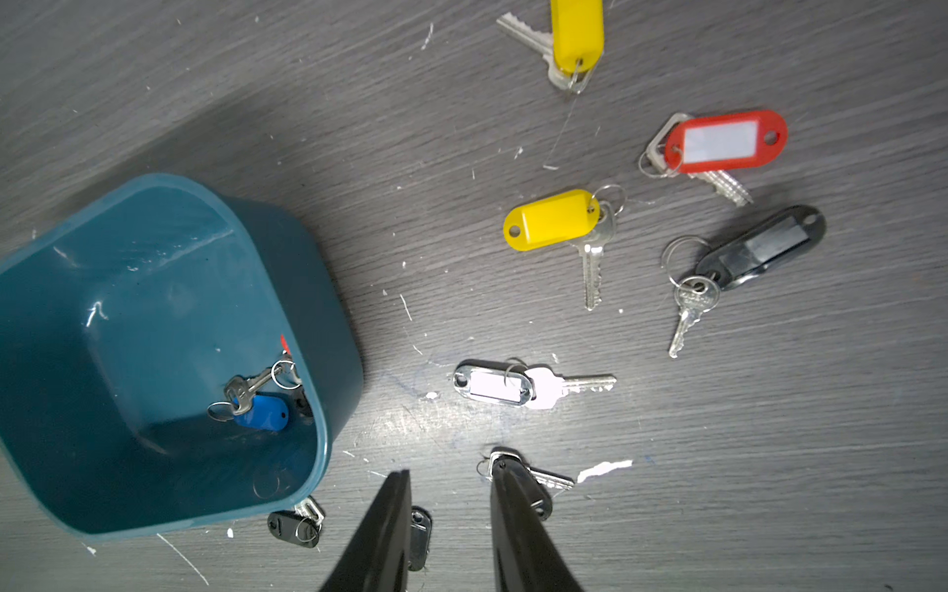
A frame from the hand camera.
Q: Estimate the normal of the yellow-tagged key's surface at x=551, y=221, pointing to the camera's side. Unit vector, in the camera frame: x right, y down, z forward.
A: [-0.22, 0.18, -0.96]
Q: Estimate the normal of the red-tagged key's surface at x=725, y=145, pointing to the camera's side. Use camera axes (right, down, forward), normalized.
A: [-0.16, 0.23, -0.96]
